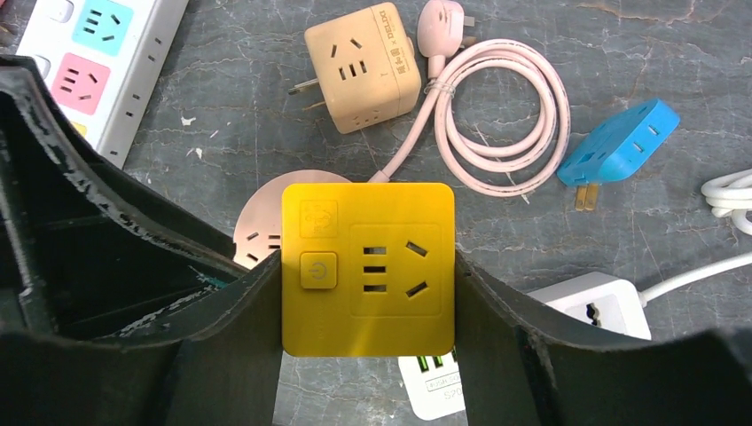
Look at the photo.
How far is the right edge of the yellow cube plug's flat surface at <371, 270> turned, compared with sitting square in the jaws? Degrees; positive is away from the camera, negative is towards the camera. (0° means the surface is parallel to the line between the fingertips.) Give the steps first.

Normal (right, down, forward): [0.01, -0.02, -1.00]
Line between the fingertips: [1.00, 0.00, 0.00]
Result: 0

